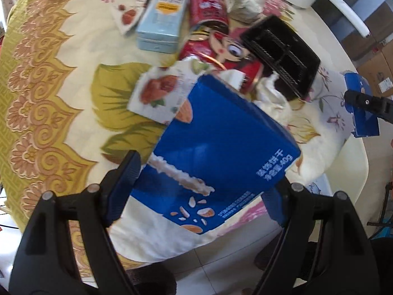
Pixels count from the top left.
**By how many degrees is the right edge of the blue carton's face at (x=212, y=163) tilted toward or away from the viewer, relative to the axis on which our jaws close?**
Toward the viewer by 13 degrees.

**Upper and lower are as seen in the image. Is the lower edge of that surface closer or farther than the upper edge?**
Farther.

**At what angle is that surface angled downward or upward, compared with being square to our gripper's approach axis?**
Downward by 3 degrees.

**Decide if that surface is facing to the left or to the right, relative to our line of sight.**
To the left.

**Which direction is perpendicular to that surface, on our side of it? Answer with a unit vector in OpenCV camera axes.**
x=-0.21, y=0.51, z=-0.84

